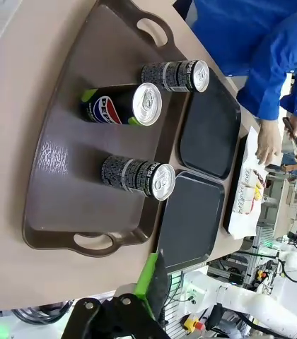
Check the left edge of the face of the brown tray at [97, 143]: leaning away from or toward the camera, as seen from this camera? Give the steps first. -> Normal (right, down, forward): [0.75, 0.15, -0.64]
Result: toward
